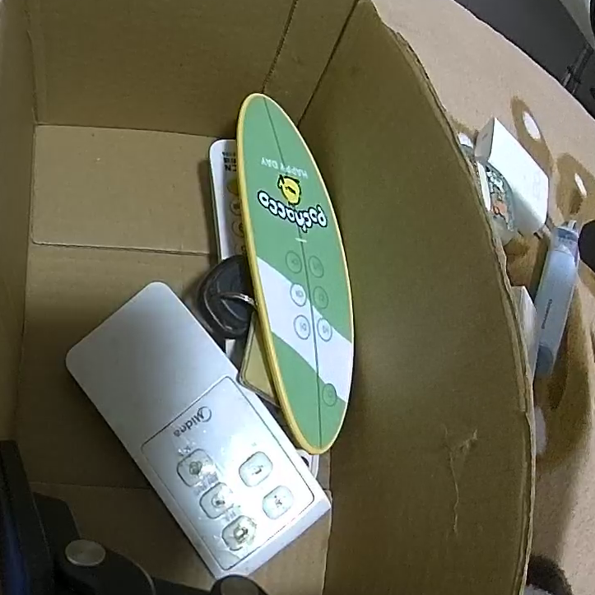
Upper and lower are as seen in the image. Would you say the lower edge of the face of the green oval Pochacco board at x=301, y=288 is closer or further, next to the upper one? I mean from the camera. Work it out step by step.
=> Normal (right, down, forward): [0.59, -0.28, -0.76]
Result: Closer
